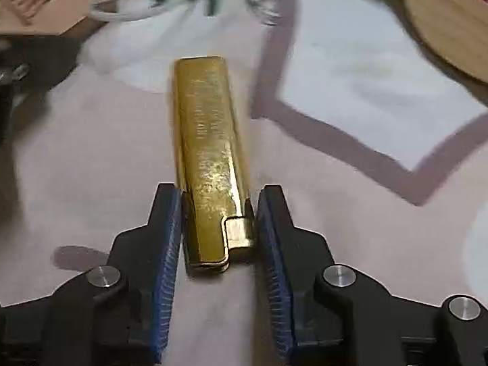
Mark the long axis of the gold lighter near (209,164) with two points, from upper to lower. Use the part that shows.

(195,57) and (223,271)

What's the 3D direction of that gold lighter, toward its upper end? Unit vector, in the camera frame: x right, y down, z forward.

x=-0.16, y=-0.90, z=0.41

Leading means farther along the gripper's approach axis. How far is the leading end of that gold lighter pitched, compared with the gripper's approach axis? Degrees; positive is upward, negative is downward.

38

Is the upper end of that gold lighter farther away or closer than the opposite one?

Farther away

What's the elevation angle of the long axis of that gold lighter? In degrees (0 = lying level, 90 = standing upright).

2 degrees

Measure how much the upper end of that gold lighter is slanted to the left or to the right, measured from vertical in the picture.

Left by 7 degrees

